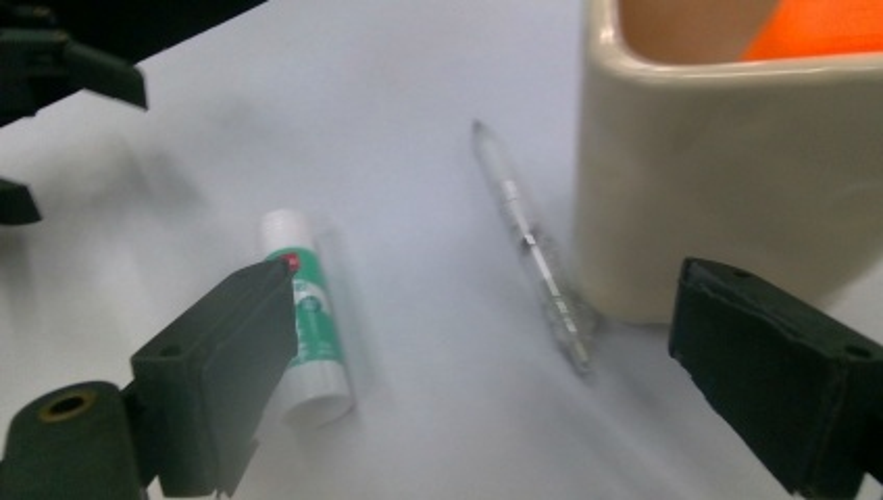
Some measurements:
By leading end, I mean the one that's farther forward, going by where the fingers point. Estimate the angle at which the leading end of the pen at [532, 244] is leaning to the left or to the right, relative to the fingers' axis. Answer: 18° left
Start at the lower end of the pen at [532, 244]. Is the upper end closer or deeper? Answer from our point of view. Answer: deeper
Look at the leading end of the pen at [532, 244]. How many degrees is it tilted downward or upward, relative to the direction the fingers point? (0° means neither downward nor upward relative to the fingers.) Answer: 36° up
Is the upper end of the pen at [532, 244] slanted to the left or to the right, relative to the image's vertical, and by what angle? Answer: 25° left
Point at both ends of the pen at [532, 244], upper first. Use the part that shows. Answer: [474, 122] and [592, 371]
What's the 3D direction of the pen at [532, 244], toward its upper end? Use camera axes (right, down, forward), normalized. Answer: (-0.25, -0.78, 0.57)
